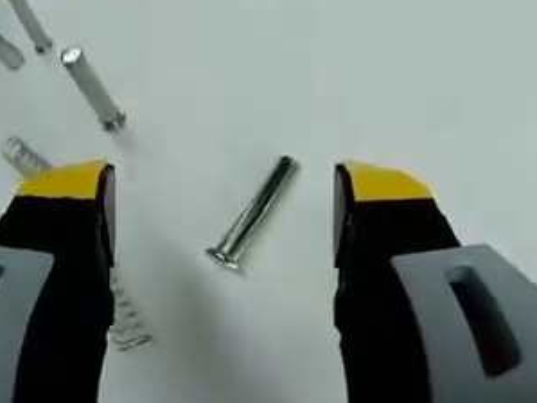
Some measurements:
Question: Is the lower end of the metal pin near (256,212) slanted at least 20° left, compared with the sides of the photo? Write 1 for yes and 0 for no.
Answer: 1

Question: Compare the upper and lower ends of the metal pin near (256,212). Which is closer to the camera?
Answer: The lower end.

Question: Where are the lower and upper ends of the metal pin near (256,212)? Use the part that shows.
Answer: (218,263) and (292,158)

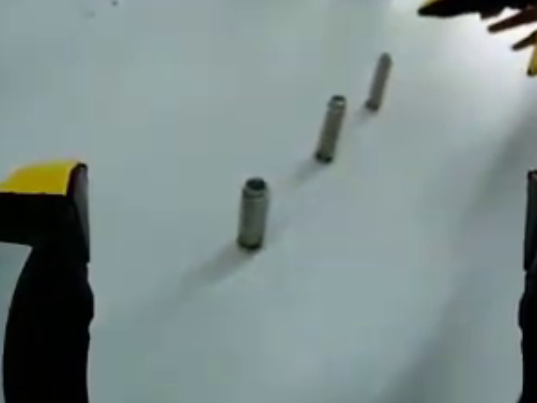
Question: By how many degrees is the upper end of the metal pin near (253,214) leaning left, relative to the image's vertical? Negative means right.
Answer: -7

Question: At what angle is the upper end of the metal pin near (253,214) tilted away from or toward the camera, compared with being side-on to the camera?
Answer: 52° toward the camera.

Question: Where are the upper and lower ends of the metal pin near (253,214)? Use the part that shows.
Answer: (257,178) and (249,249)

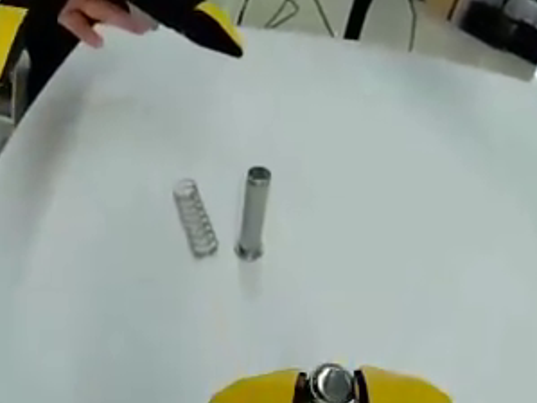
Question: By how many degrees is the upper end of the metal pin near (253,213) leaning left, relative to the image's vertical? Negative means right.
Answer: -7

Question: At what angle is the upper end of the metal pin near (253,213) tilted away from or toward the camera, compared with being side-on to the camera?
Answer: 48° toward the camera.

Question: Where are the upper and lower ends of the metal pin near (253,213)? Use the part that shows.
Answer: (259,167) and (248,260)

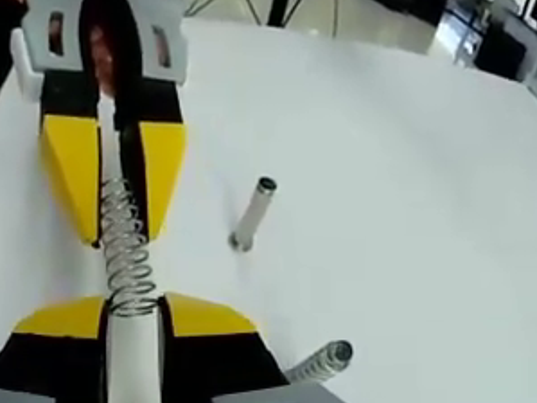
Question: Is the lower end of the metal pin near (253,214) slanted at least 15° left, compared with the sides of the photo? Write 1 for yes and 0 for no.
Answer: 1

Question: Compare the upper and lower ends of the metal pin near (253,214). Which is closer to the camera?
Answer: The upper end.

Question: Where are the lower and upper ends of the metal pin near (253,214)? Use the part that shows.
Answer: (236,249) and (269,179)

